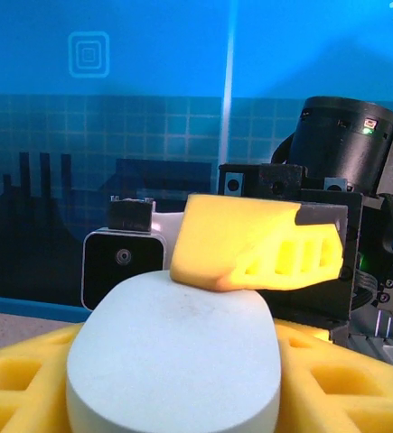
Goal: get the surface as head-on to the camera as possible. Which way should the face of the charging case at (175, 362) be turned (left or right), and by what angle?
turn it left by 3°

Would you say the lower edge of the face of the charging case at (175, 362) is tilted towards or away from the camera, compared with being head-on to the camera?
towards

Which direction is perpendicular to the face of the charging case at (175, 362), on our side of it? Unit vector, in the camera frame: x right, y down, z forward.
[0.05, -0.93, -0.37]

